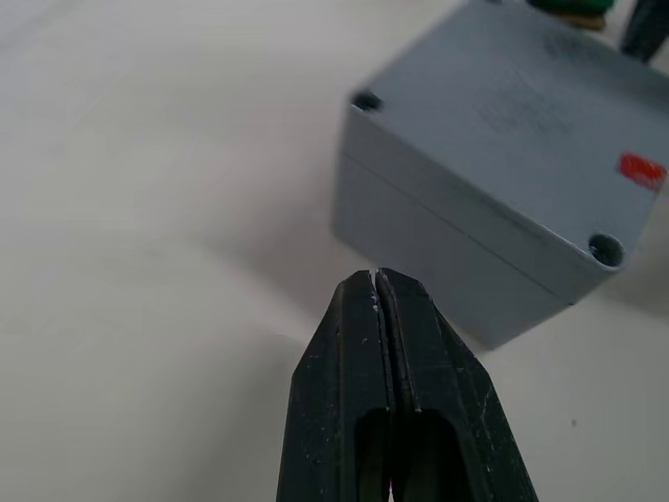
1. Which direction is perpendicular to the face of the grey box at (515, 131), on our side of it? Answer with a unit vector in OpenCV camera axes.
[0.11, -0.48, -0.87]
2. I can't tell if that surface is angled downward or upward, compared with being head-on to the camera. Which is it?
Upward.
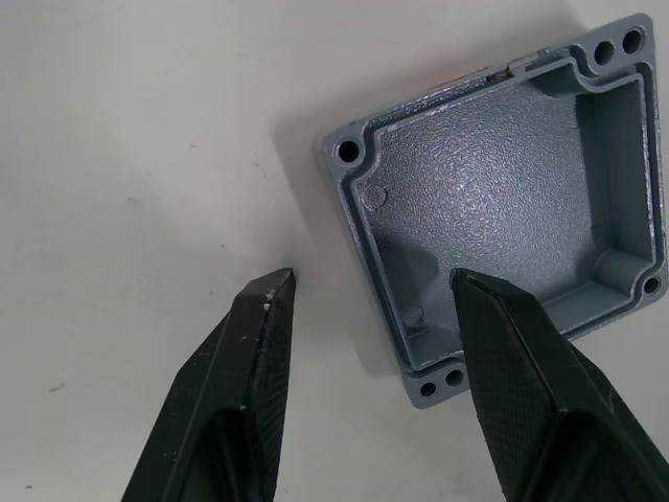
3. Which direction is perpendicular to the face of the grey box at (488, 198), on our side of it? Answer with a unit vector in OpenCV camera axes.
[0.18, 0.28, -0.94]
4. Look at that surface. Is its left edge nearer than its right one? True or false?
True.
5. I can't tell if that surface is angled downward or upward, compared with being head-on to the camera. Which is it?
Downward.
